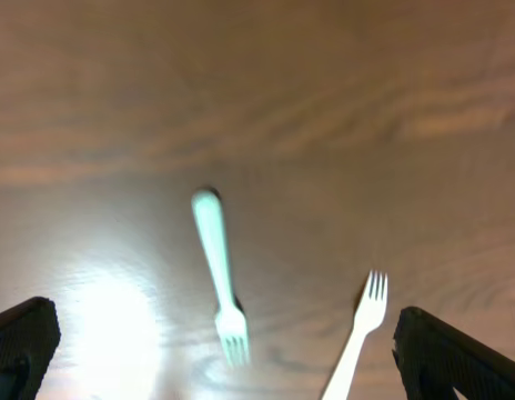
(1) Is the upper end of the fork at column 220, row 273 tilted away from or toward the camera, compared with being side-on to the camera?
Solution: Toward.
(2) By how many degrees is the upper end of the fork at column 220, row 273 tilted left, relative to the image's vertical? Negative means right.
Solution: 12
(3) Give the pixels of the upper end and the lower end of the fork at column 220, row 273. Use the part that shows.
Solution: column 203, row 189 and column 239, row 365
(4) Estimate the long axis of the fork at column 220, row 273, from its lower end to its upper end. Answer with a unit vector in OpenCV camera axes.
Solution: [-0.17, -0.96, -0.24]
